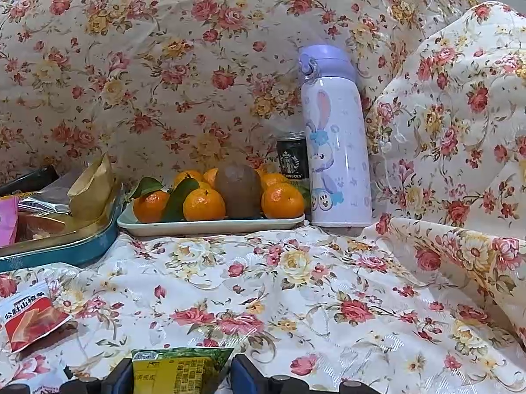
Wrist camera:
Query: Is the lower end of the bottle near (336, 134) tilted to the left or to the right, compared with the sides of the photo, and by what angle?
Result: 6° to the right
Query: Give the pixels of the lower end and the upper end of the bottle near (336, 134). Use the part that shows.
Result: (341, 226) and (322, 44)
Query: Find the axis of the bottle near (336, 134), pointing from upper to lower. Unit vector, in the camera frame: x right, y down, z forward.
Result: x=0.03, y=1.00, z=-0.04
